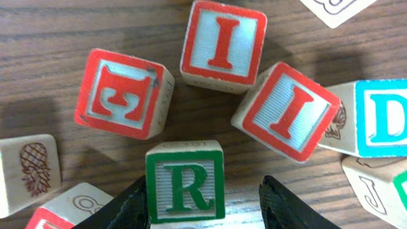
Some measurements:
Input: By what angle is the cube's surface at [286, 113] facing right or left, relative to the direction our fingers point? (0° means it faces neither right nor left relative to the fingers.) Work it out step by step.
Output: Normal (right, down, forward): x=0.00, y=0.00, z=-1.00
Fingers: x=0.01, y=-0.44, z=0.90
Result: 0 degrees
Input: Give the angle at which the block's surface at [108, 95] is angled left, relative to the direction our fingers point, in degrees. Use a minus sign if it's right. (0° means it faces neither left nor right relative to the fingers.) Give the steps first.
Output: Normal (right, down, forward): x=0.01, y=0.01, z=-1.00
Fingers: x=0.01, y=-0.44, z=0.90
Result: -1
